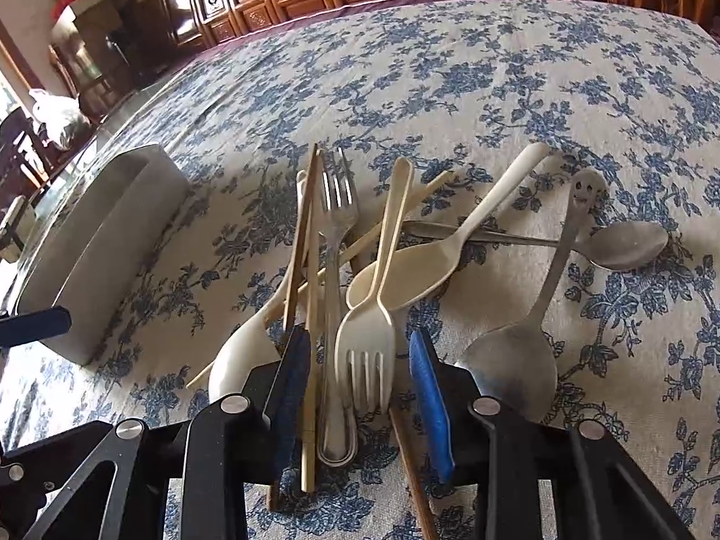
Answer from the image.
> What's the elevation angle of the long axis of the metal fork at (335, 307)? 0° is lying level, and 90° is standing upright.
0 degrees.
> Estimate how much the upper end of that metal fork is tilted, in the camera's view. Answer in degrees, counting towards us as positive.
-36
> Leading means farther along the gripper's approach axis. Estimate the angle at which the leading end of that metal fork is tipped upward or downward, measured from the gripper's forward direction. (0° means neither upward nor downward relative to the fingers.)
37 degrees up.
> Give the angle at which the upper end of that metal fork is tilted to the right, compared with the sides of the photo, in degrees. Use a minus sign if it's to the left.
1
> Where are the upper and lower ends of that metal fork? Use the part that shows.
(339, 148) and (334, 466)
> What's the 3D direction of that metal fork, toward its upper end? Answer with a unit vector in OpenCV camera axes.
[-0.02, -0.82, 0.57]
